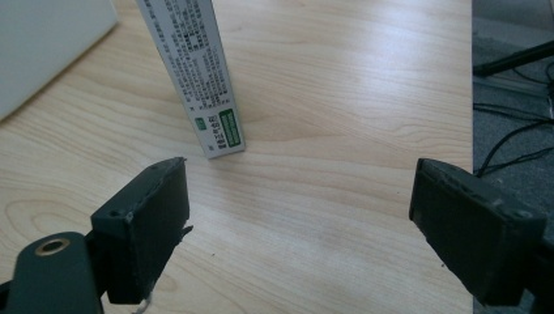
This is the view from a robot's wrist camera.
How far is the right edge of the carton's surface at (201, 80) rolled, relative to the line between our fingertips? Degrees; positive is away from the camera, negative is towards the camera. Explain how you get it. Normal (right, down, forward): (0.27, 0.80, -0.54)
Line between the fingertips: (1.00, 0.01, 0.01)
Result: 16
